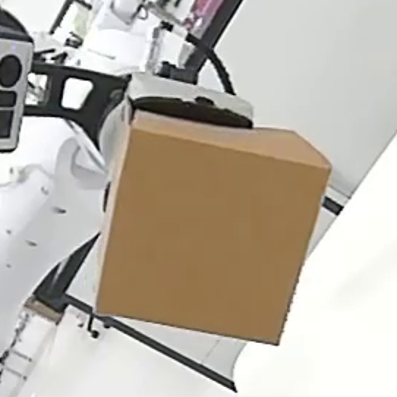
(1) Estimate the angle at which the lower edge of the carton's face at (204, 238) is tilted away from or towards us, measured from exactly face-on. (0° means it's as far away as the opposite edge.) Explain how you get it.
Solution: Normal (right, down, forward): (0.06, 0.27, -0.96)
Result: away by 19 deg
